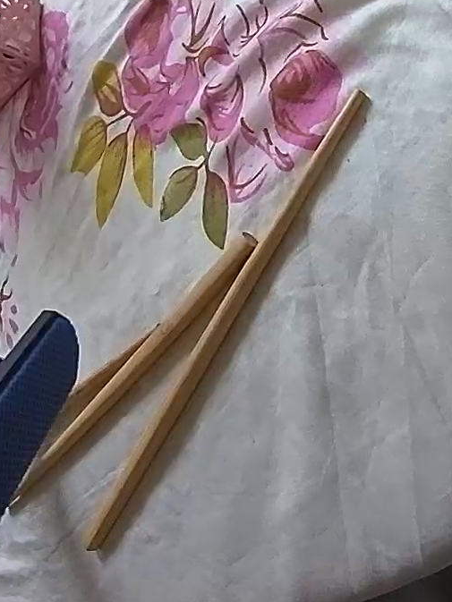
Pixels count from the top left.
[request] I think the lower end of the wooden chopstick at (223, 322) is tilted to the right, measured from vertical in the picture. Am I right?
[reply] No.
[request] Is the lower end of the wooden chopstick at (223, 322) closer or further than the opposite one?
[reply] Further.
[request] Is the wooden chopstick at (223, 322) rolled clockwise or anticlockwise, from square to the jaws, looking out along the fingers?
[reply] Clockwise.
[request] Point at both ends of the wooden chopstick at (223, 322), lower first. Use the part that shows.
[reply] (87, 548) and (359, 90)
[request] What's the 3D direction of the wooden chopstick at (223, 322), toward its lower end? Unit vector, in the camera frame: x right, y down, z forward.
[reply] [-0.48, 0.82, 0.32]
